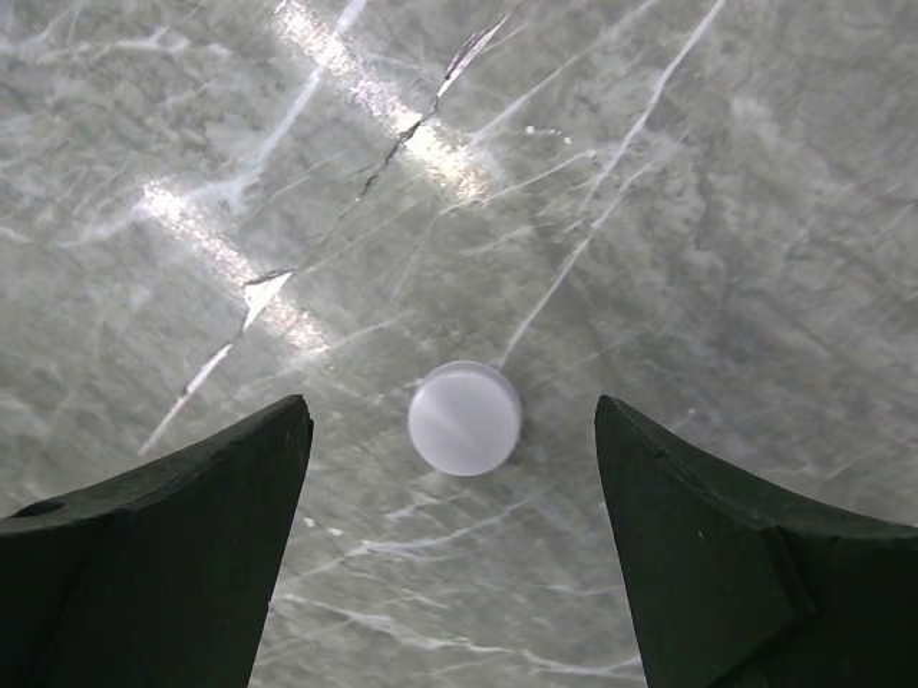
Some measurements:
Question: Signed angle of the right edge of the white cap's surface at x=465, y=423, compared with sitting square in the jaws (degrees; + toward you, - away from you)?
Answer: 10

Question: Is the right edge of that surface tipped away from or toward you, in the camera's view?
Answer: Toward.

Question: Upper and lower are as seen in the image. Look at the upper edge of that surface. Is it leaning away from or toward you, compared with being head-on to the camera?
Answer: Toward.

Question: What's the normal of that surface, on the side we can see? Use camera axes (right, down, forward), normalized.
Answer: (-0.20, 0.19, -0.96)

